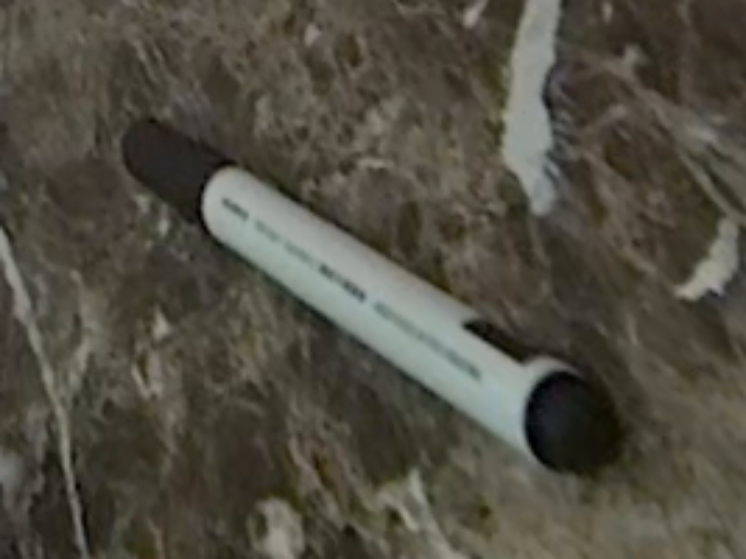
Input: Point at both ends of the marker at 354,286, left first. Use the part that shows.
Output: 124,133 and 619,461
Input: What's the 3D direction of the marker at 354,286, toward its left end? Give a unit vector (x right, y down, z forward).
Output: x=-0.58, y=-0.30, z=0.75
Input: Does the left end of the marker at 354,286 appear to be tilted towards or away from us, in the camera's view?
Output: Away from us
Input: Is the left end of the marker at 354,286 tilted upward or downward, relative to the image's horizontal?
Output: Upward
